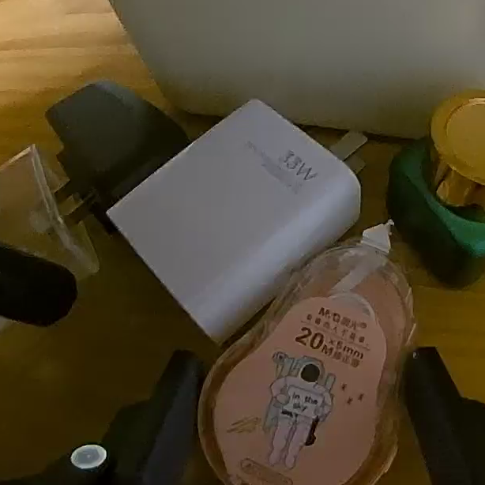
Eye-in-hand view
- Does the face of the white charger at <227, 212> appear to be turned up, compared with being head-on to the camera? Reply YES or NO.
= YES
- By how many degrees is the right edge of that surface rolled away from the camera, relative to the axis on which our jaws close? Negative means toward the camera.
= -5
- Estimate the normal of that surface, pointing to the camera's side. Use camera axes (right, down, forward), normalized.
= (-0.20, -0.42, -0.88)
